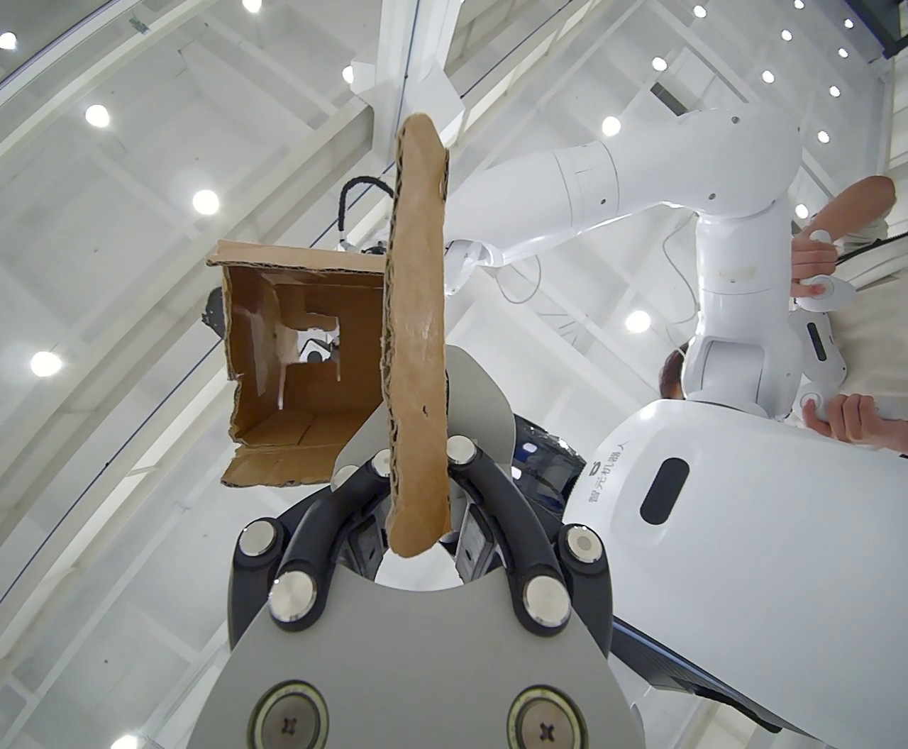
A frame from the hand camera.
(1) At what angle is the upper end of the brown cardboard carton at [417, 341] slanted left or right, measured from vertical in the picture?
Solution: 1° left.
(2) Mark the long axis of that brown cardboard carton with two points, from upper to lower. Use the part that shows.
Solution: [413, 114] and [418, 556]
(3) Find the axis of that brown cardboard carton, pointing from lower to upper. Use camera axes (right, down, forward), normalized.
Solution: (-0.01, -1.00, -0.01)
